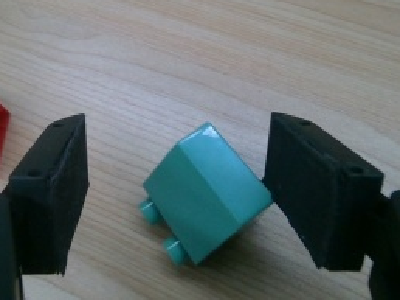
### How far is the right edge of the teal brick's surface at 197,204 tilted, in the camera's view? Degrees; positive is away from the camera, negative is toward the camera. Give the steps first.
Normal (right, down, forward): x=-0.53, y=0.15, z=-0.84
Result: -34

